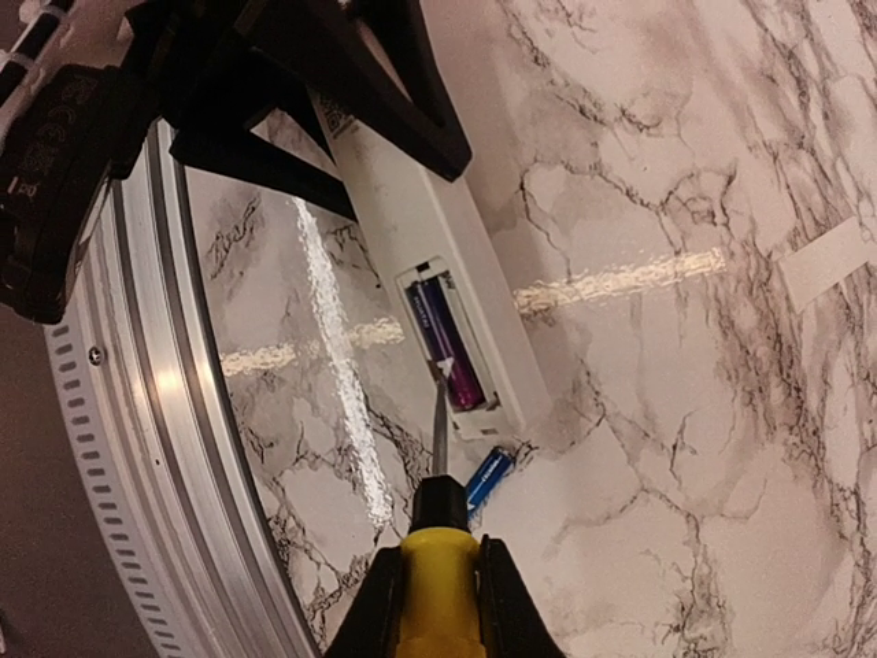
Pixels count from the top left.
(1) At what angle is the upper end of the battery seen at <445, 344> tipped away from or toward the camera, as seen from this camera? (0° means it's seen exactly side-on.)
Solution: Toward by 3 deg
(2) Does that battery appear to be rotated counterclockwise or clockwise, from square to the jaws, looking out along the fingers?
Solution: Counterclockwise
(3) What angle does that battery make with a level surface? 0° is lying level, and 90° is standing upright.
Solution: 0 deg
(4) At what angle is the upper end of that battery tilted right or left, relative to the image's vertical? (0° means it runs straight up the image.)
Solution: Left by 24 deg
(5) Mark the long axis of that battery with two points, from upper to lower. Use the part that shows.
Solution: <417, 281> and <474, 408>
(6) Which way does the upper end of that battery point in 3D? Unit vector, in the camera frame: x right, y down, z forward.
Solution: [-0.41, -0.91, -0.02]
